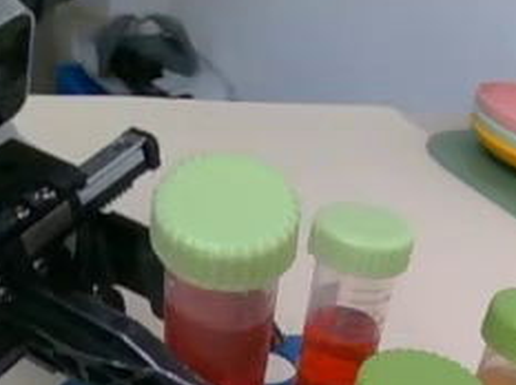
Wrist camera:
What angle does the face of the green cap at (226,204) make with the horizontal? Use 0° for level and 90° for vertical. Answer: 14°
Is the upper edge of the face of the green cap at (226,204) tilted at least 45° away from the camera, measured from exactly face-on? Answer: Yes
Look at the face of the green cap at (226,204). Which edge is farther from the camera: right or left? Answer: Right
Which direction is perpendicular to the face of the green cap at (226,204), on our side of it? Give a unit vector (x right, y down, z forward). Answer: [0.20, -0.80, -0.56]
